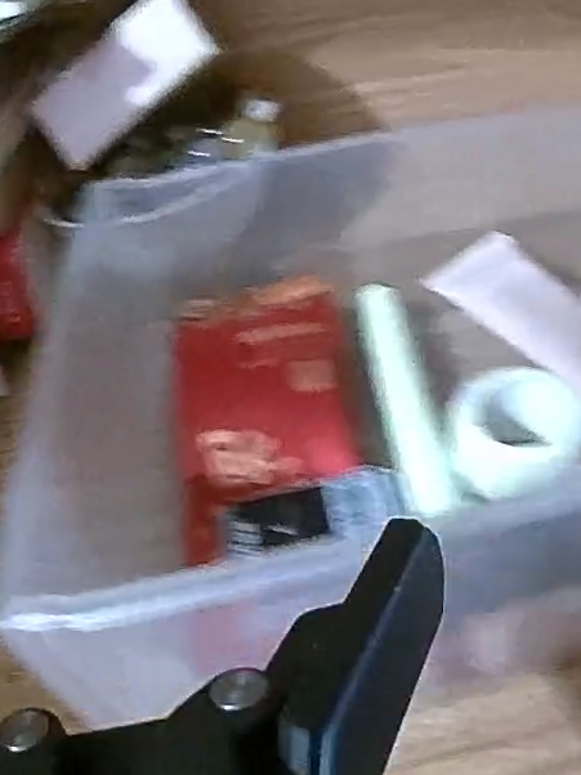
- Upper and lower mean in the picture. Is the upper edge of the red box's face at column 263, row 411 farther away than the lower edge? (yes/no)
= Yes.
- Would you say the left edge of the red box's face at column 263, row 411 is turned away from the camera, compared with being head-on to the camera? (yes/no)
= Yes.
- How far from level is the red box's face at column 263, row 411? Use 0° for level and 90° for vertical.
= 21 deg.
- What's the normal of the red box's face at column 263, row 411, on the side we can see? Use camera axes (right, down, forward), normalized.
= x=-0.23, y=-0.43, z=-0.87
